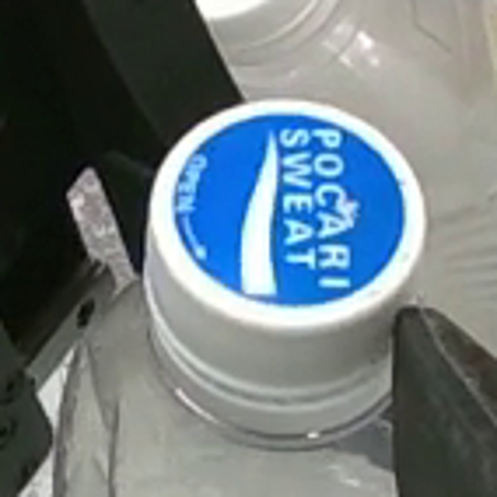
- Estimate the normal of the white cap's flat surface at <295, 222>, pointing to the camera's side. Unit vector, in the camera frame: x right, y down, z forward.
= (0.07, -0.45, -0.89)
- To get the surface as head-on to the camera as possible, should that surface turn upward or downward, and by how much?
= turn it 28 deg down
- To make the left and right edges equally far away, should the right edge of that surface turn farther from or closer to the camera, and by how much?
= turn it 6 deg closer to the camera
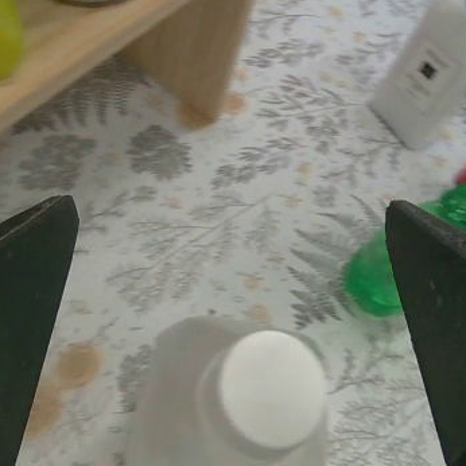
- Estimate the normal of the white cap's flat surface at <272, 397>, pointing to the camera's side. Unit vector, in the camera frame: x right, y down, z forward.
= (0.22, -0.40, -0.89)
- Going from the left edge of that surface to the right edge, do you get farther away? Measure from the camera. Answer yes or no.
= yes
